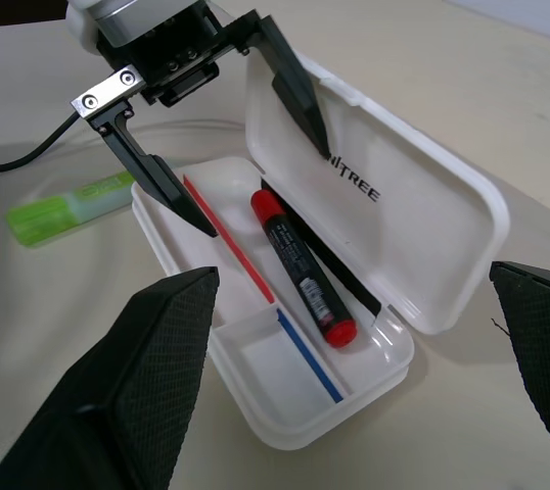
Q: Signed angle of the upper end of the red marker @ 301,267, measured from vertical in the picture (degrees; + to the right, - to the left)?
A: -31
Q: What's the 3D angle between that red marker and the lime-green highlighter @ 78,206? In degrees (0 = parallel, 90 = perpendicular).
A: 75 degrees
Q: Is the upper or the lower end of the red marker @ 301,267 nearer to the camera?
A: the lower end
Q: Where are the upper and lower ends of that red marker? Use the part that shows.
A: 256,192 and 347,344
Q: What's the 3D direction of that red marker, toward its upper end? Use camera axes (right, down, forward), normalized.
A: (-0.38, -0.67, 0.64)
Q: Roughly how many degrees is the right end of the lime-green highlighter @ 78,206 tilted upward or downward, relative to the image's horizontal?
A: upward by 22 degrees
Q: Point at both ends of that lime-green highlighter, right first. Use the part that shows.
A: 135,183 and 12,232
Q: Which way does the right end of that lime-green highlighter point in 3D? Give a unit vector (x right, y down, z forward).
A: (0.79, -0.46, 0.40)
